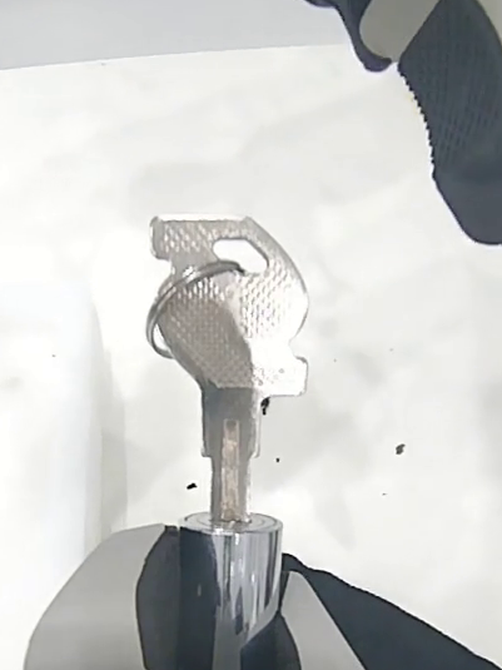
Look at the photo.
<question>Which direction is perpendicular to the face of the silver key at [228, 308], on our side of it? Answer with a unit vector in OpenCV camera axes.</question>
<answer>(0.06, -0.09, -0.99)</answer>
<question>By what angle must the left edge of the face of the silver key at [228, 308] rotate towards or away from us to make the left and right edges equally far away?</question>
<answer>Turn it 2 degrees away from us</answer>
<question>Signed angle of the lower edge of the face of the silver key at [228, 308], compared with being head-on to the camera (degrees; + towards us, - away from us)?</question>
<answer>7</answer>
